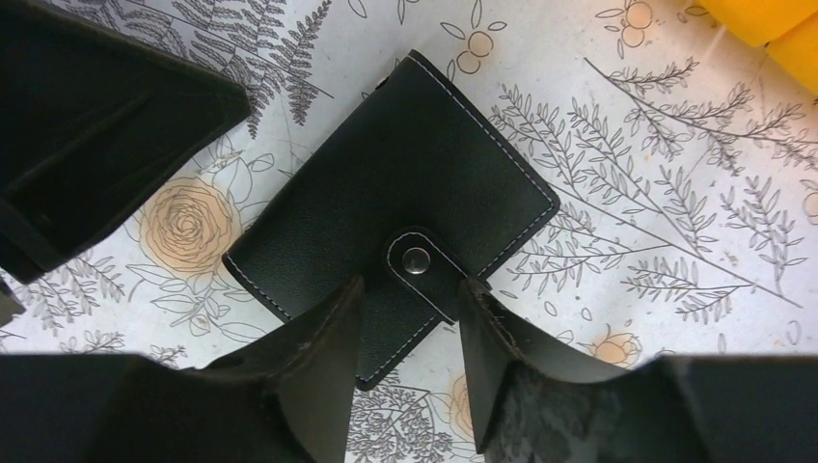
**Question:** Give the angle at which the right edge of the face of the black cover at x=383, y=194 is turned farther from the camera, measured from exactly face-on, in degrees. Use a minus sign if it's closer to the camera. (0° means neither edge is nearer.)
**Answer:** -6

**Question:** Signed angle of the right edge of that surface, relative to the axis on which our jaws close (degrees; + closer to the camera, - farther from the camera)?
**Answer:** 1

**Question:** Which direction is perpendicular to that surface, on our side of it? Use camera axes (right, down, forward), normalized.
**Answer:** x=-0.04, y=0.13, z=-0.99

